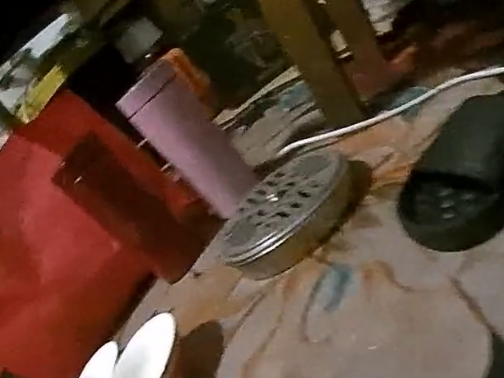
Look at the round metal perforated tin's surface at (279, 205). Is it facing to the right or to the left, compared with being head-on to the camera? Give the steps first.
Normal (right, down, forward): x=-0.61, y=-0.71, z=-0.34
Result: to the left
